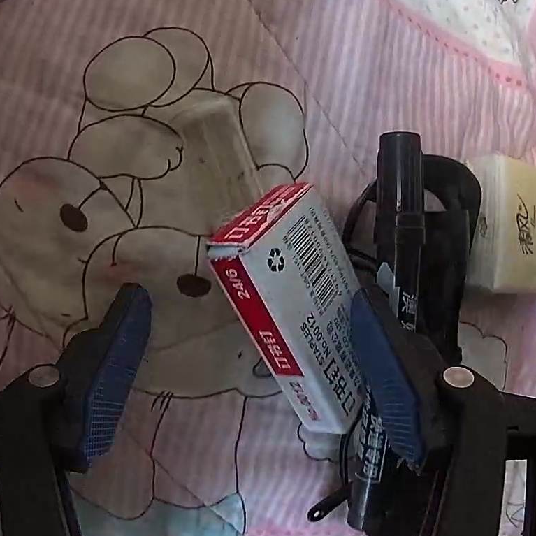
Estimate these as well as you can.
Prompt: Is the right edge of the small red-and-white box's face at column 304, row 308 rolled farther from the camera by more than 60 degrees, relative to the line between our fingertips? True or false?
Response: false

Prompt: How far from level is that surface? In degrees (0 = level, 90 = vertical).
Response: 19 degrees

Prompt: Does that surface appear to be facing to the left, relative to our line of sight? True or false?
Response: false

